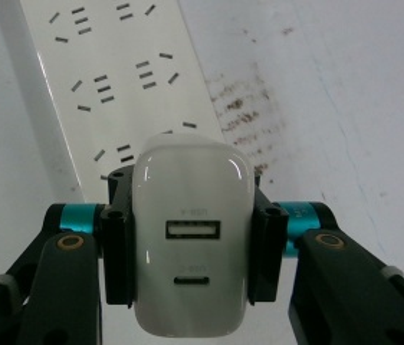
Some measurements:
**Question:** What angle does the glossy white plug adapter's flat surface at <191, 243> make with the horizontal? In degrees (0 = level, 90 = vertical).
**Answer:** 11°

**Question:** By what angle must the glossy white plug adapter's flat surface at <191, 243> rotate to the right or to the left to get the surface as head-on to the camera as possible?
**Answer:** Turn it 7° to the left

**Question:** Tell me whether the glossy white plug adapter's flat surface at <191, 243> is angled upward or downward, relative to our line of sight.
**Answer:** Downward

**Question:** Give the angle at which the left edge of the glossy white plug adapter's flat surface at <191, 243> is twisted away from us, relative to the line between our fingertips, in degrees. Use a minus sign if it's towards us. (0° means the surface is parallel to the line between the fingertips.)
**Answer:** 1

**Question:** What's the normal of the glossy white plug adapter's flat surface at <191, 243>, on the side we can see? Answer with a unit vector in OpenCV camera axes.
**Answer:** x=0.15, y=0.18, z=-0.97

